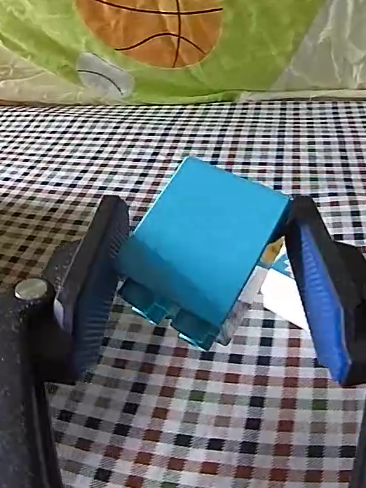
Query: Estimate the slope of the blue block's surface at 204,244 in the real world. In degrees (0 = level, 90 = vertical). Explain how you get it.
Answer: Normal (right, down, forward): [-0.13, -0.37, -0.92]
Up: [-0.09, -0.76, -0.64]
Result: 28 degrees
